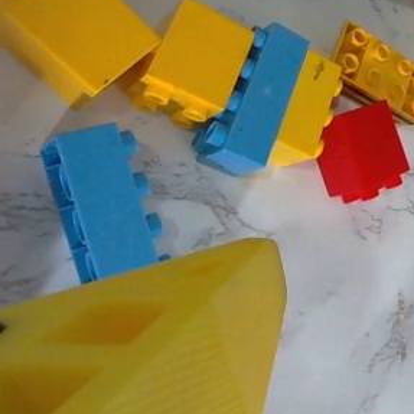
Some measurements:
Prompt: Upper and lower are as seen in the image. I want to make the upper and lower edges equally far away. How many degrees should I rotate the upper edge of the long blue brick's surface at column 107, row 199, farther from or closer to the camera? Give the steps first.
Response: Normal (right, down, forward): [0.32, -0.06, -0.95]
Result: Turn it 4 deg closer to the camera

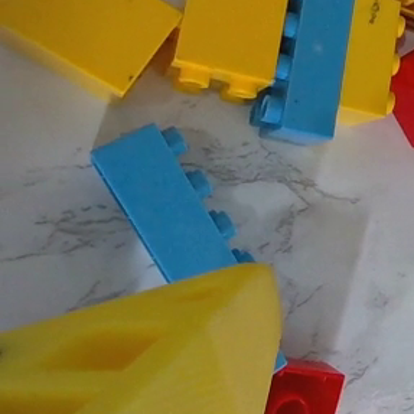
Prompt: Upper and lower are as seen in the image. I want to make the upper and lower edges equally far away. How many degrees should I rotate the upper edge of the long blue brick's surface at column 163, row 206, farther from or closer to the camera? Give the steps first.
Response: Normal (right, down, forward): [0.16, 0.03, -0.99]
Result: Turn it 1 deg farther from the camera

